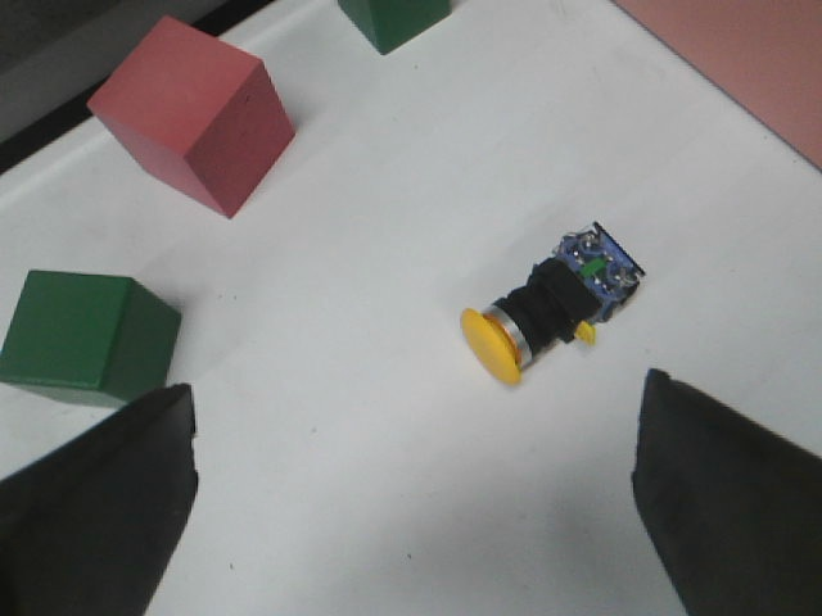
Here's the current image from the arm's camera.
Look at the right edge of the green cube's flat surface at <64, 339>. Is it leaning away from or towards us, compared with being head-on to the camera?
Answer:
towards
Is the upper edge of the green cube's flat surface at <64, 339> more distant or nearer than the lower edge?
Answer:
more distant
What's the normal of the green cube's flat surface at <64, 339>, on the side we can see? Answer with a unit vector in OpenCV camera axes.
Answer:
(-0.09, -0.31, -0.94)
